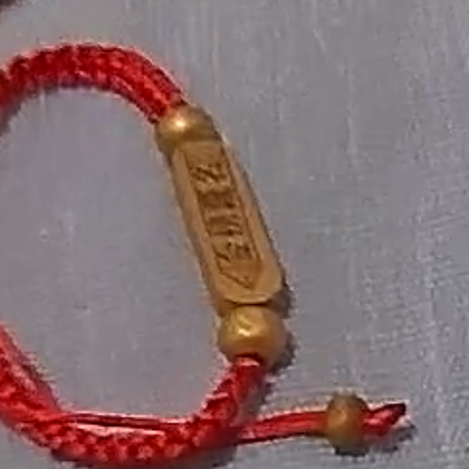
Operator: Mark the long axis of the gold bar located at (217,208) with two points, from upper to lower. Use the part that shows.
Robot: (176,107) and (259,309)
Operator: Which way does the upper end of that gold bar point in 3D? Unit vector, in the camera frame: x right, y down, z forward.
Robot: (-0.31, -0.72, 0.62)
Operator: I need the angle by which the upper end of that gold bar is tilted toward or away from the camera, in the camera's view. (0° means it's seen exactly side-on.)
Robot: 40° away
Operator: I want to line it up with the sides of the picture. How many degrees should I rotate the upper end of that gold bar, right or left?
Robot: turn it 22° right
